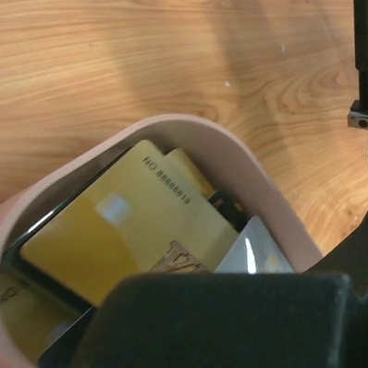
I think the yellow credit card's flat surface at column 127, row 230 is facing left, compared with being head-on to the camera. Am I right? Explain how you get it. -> Normal (right, down, forward): [0.57, -0.14, -0.81]
Result: Nope.
